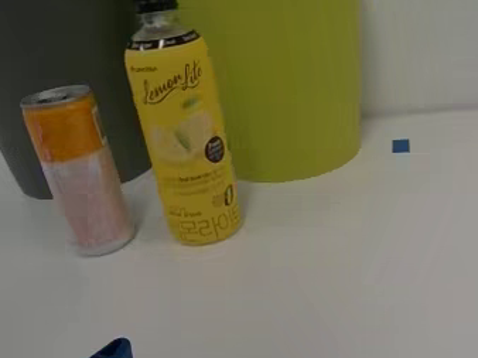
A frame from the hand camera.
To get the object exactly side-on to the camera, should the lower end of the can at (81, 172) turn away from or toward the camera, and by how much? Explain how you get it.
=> Ends: lower (109, 252); upper (52, 89)
Axis, upper to lower (right, down, forward): [0.19, 0.90, 0.40]
Result: Turn it 19 degrees toward the camera
